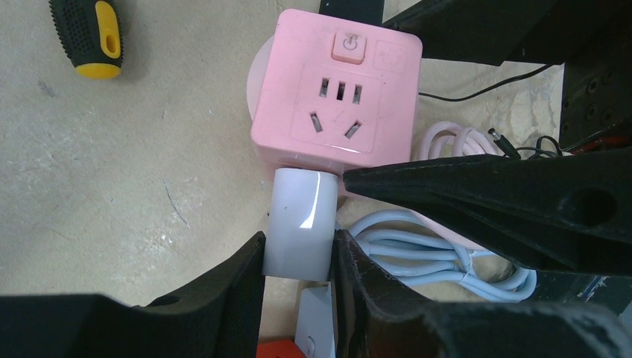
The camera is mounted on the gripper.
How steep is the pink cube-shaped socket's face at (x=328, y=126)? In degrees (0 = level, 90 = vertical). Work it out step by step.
Normal (right, down, forward): x=0.06, y=-0.18, z=-0.98
Up: x=0.24, y=0.10, z=-0.97
Result: 19°.
